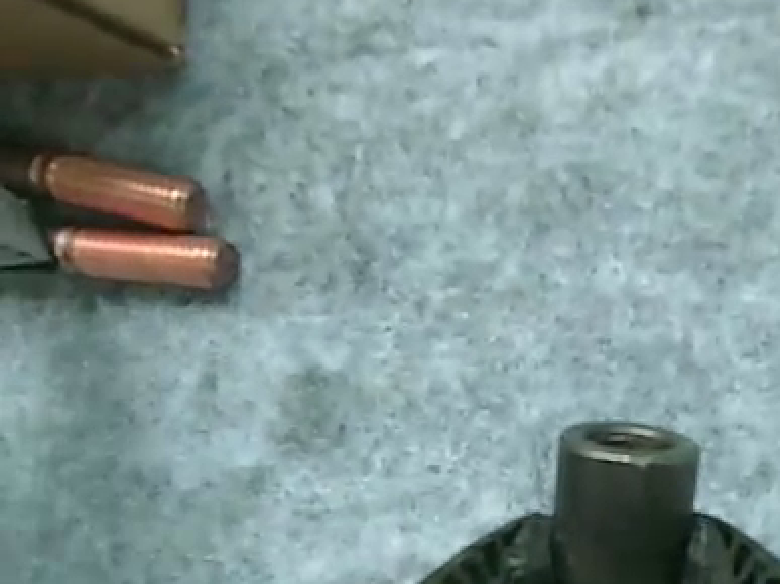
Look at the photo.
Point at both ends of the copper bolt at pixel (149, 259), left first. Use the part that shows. (52, 250) and (239, 268)
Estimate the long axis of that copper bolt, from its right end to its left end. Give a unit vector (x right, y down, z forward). (-0.91, -0.08, 0.41)
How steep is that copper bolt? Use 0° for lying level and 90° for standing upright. 6 deg
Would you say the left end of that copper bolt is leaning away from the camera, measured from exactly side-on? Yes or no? Yes
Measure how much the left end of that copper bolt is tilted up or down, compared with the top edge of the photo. Up by 5 deg
